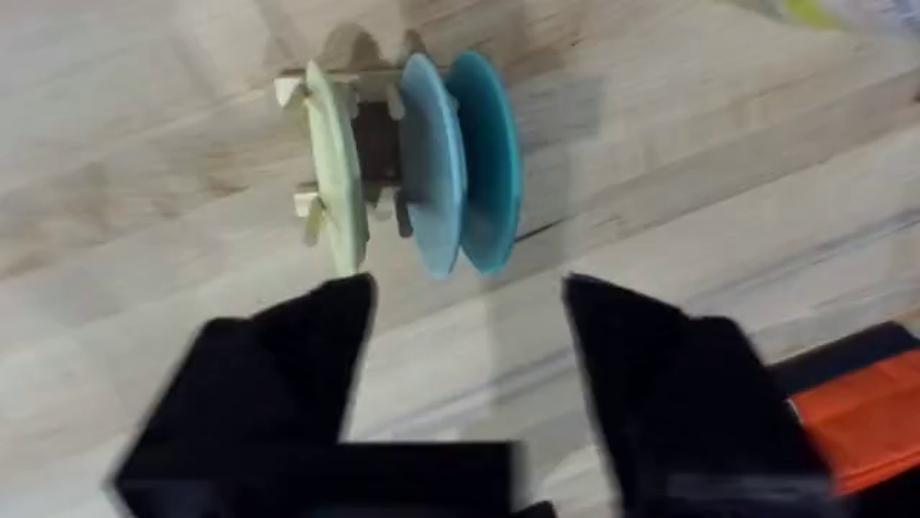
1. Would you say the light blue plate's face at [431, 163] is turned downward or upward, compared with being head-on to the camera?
Down
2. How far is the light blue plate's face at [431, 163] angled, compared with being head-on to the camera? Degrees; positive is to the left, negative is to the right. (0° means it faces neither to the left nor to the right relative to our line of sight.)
74
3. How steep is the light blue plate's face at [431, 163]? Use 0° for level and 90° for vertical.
80 deg
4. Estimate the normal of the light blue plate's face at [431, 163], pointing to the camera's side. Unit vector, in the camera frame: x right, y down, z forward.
x=-0.94, y=0.16, z=-0.30
